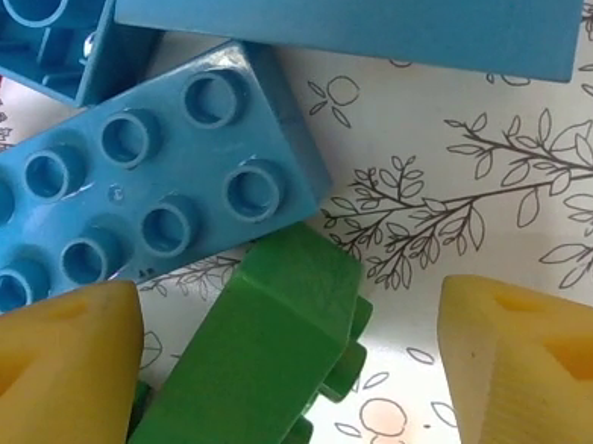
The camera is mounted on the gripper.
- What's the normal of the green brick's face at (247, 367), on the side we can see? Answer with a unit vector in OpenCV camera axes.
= (-0.17, 0.31, -0.94)
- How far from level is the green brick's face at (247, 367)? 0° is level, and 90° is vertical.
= 1 degree
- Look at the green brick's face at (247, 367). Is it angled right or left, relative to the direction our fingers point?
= left
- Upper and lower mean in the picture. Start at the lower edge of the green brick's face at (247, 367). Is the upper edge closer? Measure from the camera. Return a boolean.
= true
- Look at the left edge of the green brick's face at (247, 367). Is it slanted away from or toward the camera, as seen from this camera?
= away from the camera
